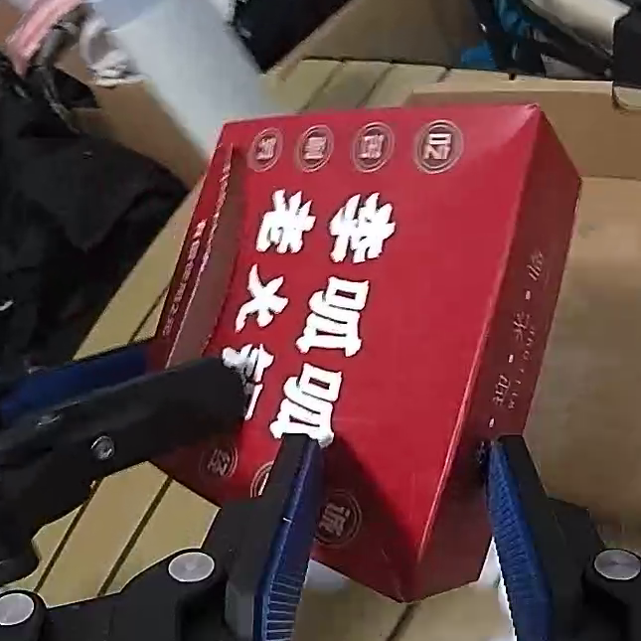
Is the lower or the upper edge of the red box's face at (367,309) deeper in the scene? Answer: The upper edge.
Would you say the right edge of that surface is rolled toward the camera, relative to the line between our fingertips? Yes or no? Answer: Yes.
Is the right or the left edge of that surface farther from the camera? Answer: The left edge.
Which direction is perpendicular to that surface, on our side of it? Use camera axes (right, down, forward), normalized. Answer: [-0.65, -0.17, -0.74]
